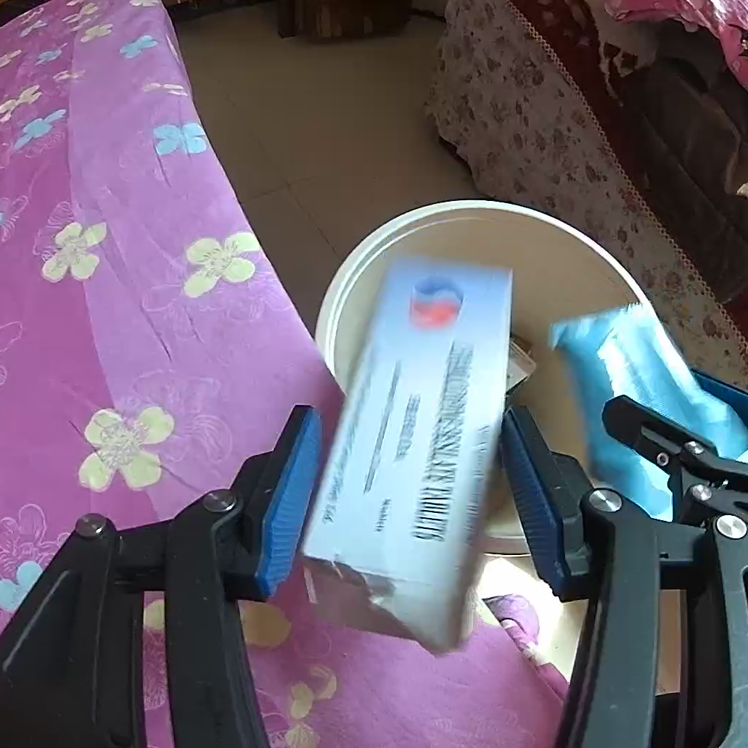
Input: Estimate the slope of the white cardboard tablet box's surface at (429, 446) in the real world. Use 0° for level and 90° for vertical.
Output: 7 degrees
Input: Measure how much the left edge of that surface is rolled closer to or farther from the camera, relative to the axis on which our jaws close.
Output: Closer to the camera by 3 degrees
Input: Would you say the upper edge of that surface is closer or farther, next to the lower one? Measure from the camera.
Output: Farther
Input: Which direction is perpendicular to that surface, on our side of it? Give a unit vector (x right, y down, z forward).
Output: [-0.01, -0.42, -0.91]
